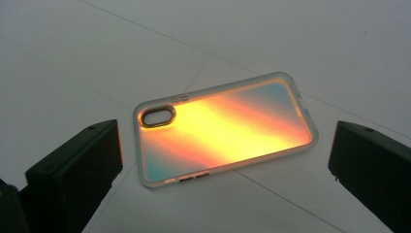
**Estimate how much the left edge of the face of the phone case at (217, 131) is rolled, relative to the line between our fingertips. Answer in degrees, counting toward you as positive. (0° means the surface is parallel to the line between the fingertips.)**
-5

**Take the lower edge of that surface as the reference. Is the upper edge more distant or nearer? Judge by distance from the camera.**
More distant.

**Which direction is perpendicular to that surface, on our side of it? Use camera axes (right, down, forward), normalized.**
(-0.08, -0.38, -0.92)

